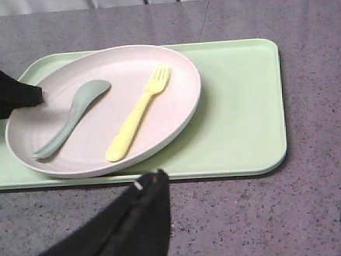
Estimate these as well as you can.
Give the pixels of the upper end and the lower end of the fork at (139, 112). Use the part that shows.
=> (166, 65) and (109, 161)
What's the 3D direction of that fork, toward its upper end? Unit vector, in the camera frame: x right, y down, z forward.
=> x=0.31, y=-0.68, z=0.66
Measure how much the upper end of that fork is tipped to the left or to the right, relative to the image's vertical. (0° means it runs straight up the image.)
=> right by 31°
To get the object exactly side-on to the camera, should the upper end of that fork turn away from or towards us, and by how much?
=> turn it towards us by 42°
